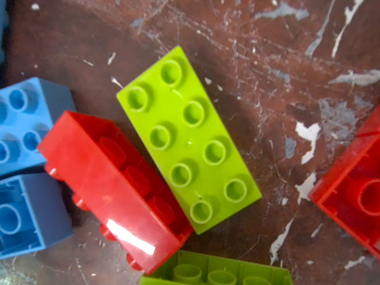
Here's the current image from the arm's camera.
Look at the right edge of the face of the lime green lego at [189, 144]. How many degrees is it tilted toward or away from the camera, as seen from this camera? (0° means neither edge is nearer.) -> 13 degrees toward.
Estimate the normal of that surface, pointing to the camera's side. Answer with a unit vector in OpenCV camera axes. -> x=-0.22, y=-0.06, z=-0.97
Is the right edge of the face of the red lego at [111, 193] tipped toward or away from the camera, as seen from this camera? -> Toward.
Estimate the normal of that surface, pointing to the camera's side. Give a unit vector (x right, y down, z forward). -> x=-0.21, y=-0.05, z=-0.98
